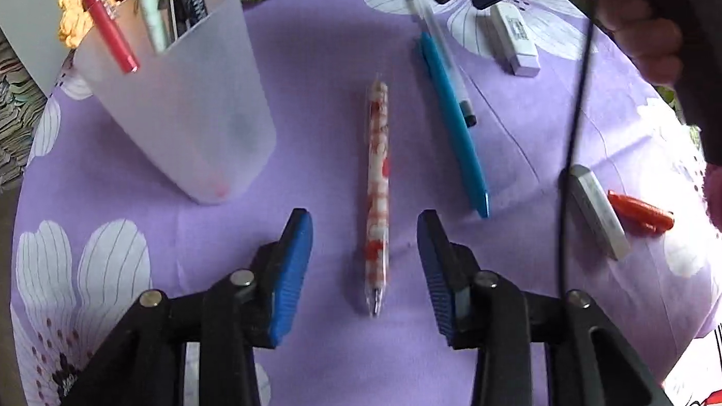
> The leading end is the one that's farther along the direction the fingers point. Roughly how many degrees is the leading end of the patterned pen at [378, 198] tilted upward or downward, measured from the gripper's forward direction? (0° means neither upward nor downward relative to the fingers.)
39 degrees upward
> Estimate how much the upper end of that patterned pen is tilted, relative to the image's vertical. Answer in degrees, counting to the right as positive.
1
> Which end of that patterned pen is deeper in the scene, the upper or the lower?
The upper end
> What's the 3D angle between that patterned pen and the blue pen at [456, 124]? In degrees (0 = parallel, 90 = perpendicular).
8 degrees
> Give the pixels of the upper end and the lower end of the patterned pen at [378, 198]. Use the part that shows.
[379, 80] and [376, 316]
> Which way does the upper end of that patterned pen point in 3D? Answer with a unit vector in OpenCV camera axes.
[0.04, -0.92, 0.40]
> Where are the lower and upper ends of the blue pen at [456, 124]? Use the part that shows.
[484, 218] and [422, 33]
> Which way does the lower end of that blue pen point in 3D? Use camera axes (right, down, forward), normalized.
[0.11, 0.92, -0.38]
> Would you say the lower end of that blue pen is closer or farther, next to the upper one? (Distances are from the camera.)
Closer
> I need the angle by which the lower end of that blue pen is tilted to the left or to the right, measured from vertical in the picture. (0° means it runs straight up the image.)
19 degrees to the right
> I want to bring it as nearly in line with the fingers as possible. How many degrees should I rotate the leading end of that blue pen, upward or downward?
Turn it 40 degrees downward
